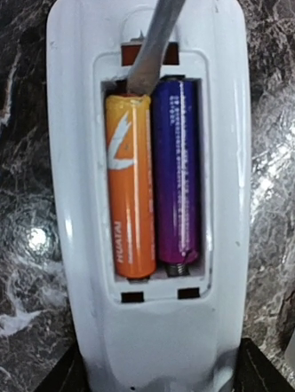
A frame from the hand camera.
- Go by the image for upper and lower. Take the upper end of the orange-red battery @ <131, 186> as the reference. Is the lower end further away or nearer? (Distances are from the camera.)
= further away
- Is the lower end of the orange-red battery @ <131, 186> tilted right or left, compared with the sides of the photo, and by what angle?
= right by 2°
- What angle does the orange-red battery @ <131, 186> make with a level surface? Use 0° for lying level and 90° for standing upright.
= 0°
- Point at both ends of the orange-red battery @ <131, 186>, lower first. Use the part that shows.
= <135, 278> and <128, 94>
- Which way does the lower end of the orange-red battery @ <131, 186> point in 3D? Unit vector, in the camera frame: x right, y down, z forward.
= (0.03, 0.98, 0.18)
